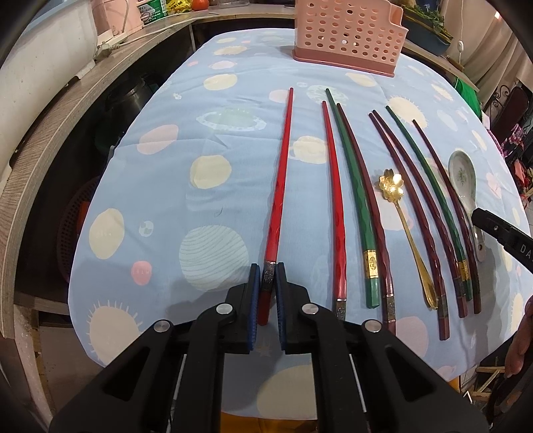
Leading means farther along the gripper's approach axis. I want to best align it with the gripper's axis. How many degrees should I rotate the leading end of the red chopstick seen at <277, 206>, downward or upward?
Turn it 50 degrees downward
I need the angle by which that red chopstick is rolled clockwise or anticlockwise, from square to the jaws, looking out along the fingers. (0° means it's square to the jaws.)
10 degrees clockwise
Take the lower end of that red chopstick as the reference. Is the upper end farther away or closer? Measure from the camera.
Farther away
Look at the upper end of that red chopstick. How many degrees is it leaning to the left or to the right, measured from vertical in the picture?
7 degrees to the right
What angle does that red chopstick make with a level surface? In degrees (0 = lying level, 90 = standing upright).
0 degrees
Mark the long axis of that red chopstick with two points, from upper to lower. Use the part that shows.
<291, 87> and <261, 325>
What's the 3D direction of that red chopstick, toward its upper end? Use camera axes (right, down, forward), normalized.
(0.14, -0.90, 0.41)
